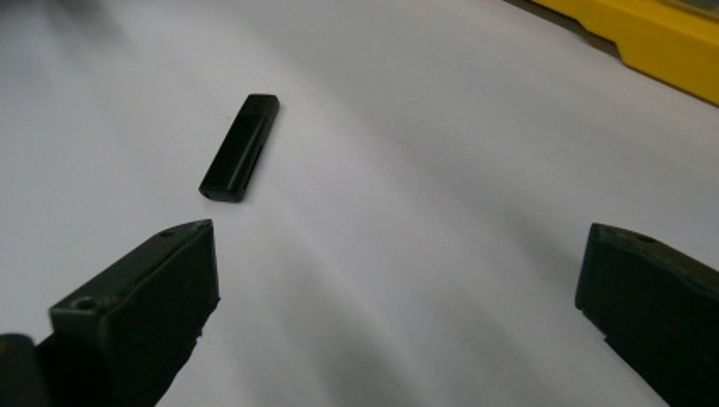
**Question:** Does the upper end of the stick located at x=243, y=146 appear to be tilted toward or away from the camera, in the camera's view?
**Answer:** Away from the camera.

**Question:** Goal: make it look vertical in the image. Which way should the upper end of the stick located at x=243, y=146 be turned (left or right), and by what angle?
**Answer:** Turn it left by 25 degrees.

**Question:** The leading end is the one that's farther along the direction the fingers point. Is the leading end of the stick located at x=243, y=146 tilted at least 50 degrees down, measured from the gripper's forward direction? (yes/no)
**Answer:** No.

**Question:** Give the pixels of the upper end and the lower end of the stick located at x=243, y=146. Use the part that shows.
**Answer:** x=268, y=91 and x=218, y=201

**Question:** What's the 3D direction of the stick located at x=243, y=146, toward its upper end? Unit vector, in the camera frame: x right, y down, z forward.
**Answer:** [0.18, -0.83, 0.52]

